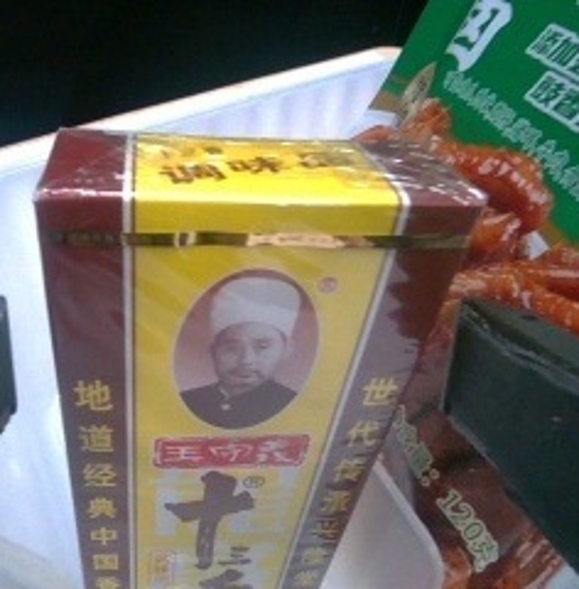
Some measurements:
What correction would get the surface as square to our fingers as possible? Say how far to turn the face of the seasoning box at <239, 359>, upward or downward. turn it up by 18°
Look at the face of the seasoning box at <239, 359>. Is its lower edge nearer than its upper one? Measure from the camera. no
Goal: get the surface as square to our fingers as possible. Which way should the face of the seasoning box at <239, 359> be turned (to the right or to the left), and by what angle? turn it left by 3°
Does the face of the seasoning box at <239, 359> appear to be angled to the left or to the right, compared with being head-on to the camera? right
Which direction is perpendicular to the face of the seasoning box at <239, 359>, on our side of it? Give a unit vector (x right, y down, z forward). [0.20, 0.59, -0.78]
